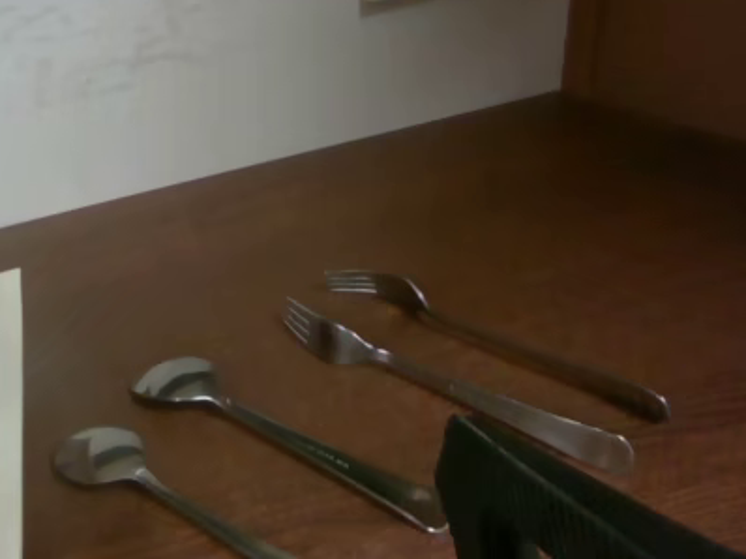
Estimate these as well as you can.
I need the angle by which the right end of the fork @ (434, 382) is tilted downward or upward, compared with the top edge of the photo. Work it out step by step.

Ends: right (633, 463); left (281, 319)
Result: 22° down.

